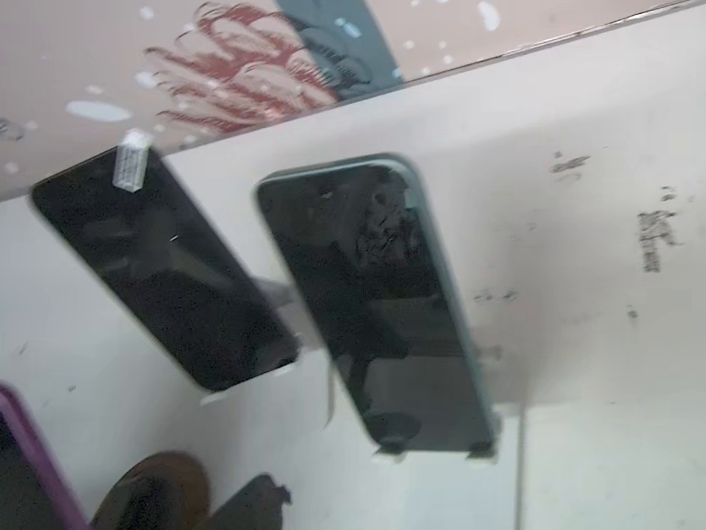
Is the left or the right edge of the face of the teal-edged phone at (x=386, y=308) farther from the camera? The left edge
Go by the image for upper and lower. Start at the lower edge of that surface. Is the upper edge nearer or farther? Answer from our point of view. Nearer
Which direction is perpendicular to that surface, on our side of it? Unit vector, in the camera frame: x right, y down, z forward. [-0.46, 0.54, -0.70]
